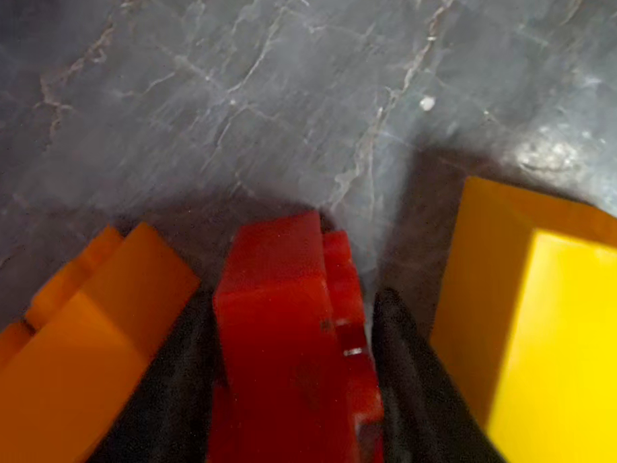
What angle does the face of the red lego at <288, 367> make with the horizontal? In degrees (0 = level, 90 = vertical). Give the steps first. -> Normal (right, down, forward): (0.01, 0.38, -0.93)
Up: (0.01, 0.36, -0.93)
Result: 1 degree
